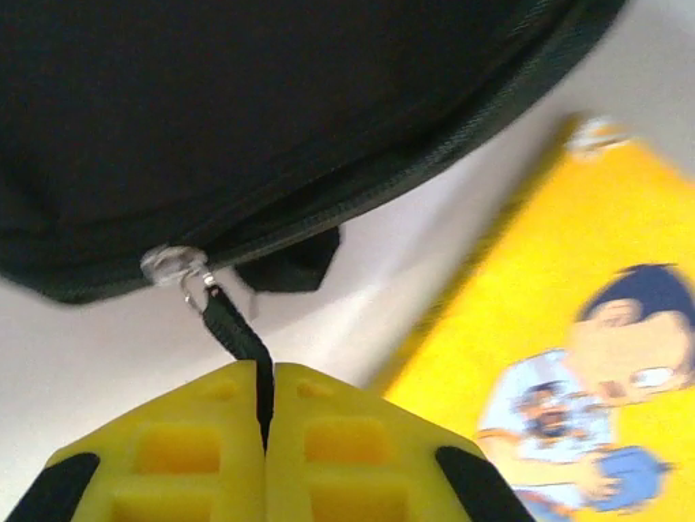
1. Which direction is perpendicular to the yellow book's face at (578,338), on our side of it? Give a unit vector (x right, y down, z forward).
x=0.15, y=0.21, z=-0.97
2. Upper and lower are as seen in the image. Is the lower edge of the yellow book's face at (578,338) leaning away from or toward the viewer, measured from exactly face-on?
away from the viewer
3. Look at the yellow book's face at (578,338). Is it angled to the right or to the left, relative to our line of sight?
to the right
